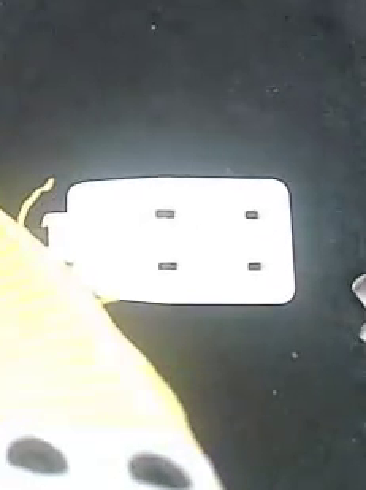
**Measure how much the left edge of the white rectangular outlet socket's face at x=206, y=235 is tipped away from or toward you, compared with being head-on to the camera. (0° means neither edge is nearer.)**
Toward by 30 degrees

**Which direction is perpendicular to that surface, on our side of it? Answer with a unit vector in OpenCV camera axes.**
[0.47, 0.00, -0.88]

